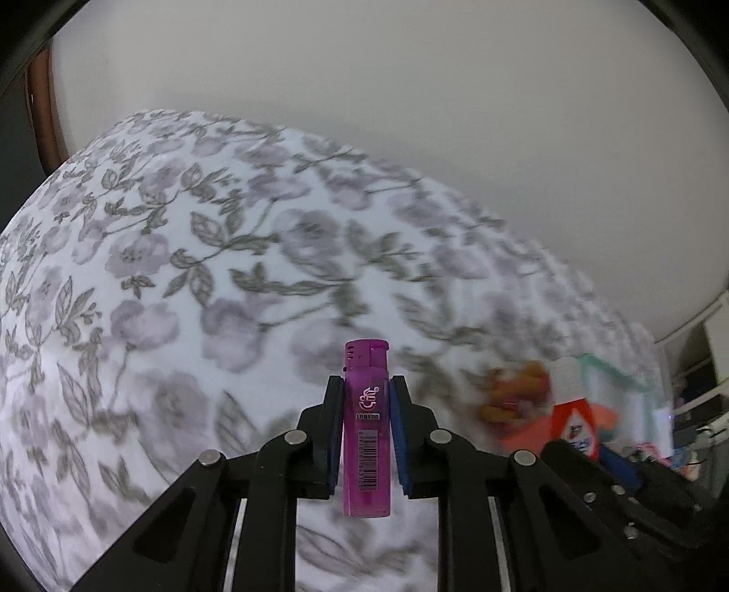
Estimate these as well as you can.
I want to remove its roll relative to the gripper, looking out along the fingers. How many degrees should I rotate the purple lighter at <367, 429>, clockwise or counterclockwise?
Turn it 1° counterclockwise.
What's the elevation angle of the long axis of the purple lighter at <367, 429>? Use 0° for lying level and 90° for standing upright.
4°.
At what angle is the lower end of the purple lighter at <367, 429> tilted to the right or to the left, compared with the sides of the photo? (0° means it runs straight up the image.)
1° to the left.
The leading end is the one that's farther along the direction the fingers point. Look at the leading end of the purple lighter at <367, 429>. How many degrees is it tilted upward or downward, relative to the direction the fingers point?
49° upward.
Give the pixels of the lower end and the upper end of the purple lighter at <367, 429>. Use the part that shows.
<365, 517> and <368, 339>
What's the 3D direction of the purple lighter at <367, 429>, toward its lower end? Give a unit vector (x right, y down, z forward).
x=-0.02, y=0.88, z=-0.48
